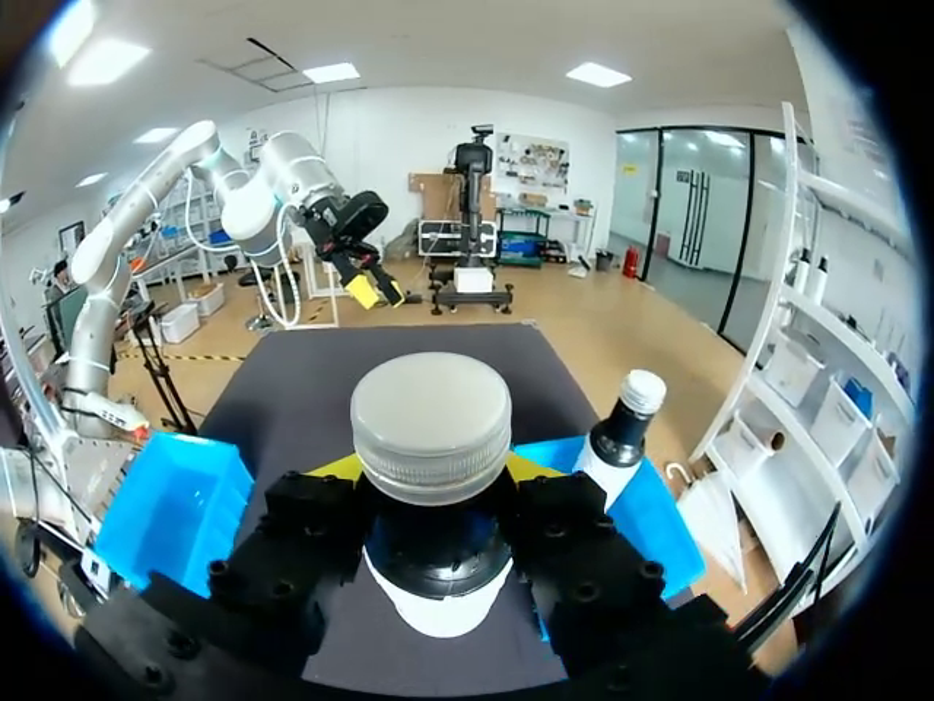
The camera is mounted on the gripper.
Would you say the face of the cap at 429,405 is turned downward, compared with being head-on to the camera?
No.
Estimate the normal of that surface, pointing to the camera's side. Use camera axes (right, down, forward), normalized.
x=0.05, y=-0.79, z=-0.61
